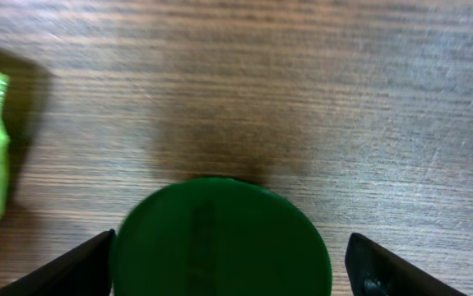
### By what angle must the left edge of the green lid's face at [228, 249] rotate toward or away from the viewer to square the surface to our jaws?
Turn it away from the viewer by 1°.

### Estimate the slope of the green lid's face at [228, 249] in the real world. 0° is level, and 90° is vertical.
34°.

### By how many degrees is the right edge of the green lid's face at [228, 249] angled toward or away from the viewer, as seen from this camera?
0°.

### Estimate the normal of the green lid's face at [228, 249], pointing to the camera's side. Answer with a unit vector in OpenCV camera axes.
[0.03, -0.09, -1.00]

